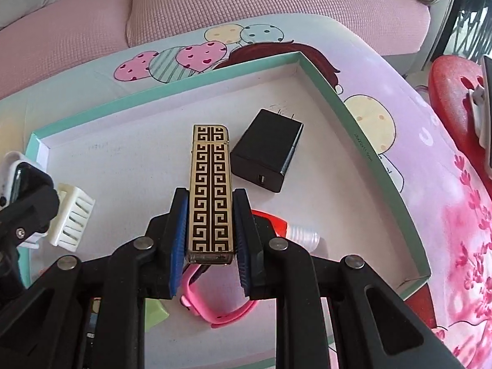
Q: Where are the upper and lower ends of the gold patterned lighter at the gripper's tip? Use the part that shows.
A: (209, 124) and (212, 264)
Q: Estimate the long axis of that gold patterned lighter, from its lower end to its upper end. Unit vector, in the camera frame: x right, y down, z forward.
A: [-0.11, -0.79, 0.60]
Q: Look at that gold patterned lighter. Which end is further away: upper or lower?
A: Upper
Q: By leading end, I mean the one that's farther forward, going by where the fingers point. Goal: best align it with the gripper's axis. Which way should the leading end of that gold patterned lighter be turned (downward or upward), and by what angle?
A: Turn it down by 25°
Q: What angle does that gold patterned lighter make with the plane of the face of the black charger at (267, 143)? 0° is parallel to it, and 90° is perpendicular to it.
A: 9°
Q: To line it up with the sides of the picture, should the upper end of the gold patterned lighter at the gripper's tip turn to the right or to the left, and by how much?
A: Turn it right by 1°
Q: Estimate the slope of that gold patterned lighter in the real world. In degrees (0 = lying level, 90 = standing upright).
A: 12°
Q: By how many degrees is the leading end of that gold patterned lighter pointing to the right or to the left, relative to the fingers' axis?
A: Left by 1°
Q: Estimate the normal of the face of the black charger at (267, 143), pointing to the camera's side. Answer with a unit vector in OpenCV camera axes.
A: [0.04, -0.46, -0.88]
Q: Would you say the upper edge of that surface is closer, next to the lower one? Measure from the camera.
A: Nope
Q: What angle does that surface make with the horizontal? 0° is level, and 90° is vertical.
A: 3°
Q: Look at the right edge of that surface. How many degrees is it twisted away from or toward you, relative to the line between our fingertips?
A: Toward by 5°
